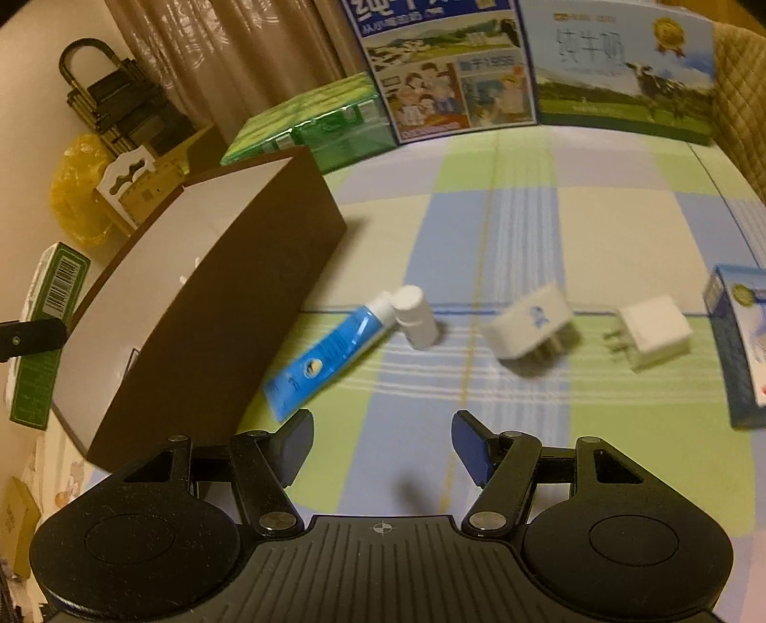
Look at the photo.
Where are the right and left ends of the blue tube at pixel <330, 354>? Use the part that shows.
<395, 301> and <266, 408>
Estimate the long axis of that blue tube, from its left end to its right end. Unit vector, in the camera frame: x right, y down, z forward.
(0.77, -0.64, 0.00)
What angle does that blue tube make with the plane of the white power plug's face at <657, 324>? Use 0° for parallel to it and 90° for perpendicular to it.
7 degrees
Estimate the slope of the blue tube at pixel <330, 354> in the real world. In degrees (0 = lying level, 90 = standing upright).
8 degrees
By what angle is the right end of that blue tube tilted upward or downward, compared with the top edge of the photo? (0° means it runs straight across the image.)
40 degrees up
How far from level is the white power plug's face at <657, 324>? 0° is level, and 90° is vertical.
0 degrees
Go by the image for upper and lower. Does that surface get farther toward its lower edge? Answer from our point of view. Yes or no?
no
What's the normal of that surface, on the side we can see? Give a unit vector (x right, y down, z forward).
(-0.33, -0.60, -0.73)
